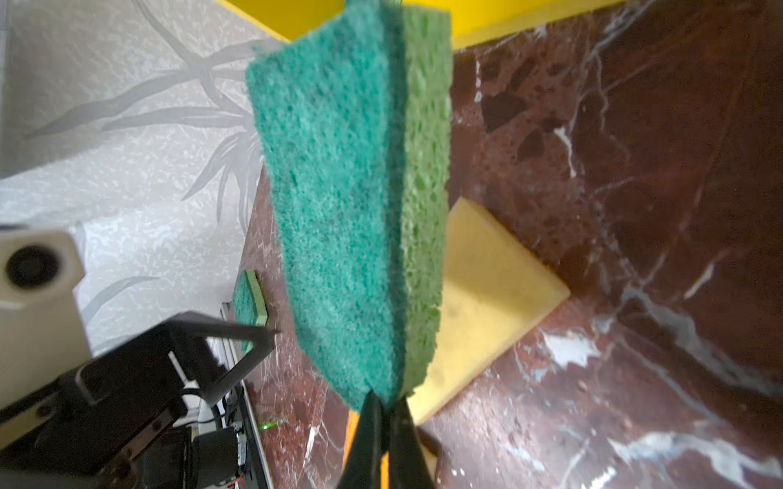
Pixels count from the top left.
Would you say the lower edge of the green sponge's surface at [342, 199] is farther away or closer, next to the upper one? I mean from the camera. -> Farther away
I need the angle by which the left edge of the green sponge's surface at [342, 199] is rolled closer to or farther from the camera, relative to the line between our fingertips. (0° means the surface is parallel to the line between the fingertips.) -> Farther from the camera by 49 degrees
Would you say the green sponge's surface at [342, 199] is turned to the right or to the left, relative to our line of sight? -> To the left
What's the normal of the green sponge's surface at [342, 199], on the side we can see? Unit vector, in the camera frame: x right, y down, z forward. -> (-0.73, 0.26, -0.63)
